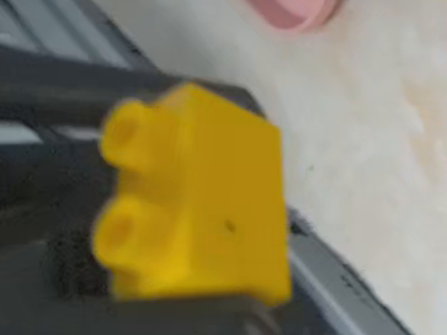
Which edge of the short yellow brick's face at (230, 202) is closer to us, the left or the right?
The left edge
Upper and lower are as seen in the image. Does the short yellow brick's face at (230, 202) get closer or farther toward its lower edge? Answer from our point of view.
Closer
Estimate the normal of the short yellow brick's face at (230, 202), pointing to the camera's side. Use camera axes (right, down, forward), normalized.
(0.60, -0.30, -0.75)
